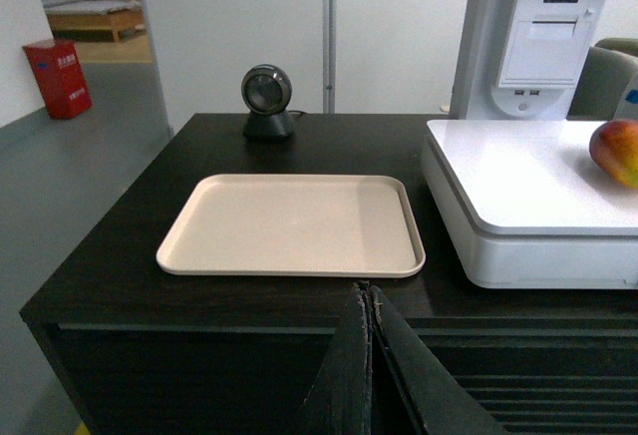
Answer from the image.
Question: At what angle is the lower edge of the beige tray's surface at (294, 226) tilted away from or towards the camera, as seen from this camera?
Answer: 55 degrees towards

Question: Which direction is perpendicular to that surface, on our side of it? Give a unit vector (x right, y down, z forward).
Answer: x=-0.02, y=-0.83, z=-0.55

